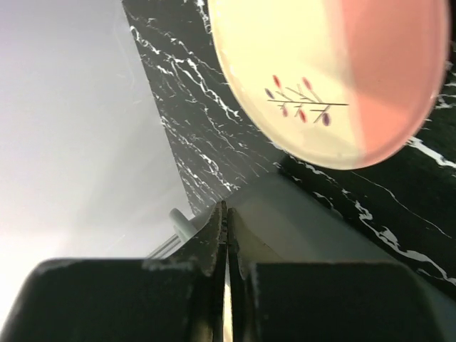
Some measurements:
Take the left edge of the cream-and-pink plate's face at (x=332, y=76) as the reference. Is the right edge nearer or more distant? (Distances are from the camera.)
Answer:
nearer
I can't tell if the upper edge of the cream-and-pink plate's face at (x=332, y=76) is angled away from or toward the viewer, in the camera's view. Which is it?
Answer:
toward
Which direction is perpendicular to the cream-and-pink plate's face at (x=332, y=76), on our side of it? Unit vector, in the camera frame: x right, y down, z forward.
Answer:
(-0.75, 0.56, -0.36)
